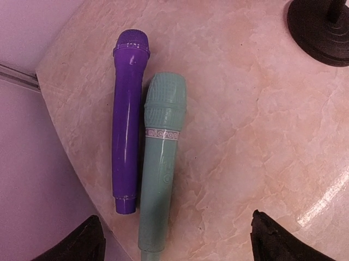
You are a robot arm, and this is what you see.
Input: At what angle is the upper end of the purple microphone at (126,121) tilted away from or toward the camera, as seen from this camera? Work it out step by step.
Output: Ends: upper (136,29); lower (124,214)
Axis, lower to upper (right, down, forward): x=0.04, y=-1.00, z=0.07
Result: 7 degrees away from the camera
